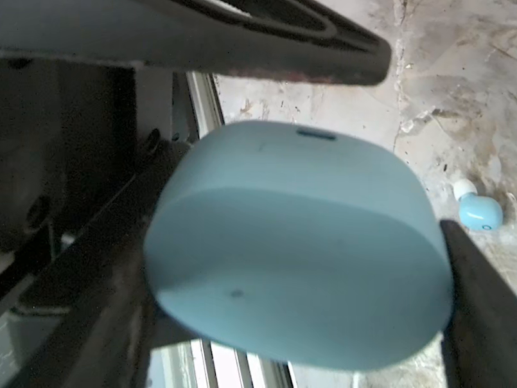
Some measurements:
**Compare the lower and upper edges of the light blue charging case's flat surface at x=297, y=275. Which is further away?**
the lower edge

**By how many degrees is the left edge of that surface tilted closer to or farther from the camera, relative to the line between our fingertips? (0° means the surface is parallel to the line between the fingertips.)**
5 degrees farther from the camera

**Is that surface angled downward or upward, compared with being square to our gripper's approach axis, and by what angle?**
10 degrees upward

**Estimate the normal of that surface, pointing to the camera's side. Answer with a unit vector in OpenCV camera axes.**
x=-0.16, y=0.64, z=-0.75

